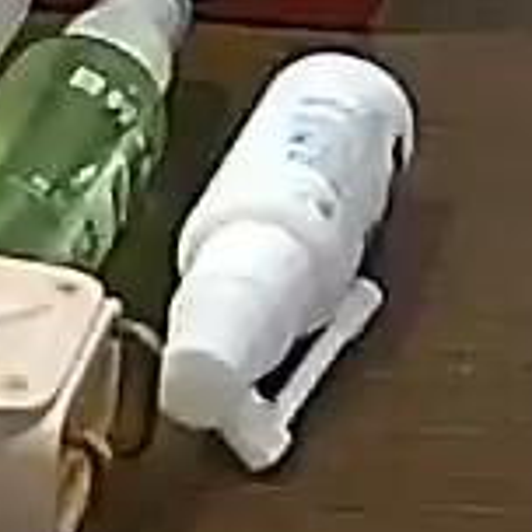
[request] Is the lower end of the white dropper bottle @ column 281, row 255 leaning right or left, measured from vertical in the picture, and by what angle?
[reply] 22° left
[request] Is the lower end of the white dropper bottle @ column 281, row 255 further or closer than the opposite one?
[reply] closer
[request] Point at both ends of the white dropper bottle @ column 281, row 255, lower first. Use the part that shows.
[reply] column 200, row 452 and column 359, row 57
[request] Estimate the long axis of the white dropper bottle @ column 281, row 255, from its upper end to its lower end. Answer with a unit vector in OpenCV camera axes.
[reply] [-0.26, 0.63, -0.73]
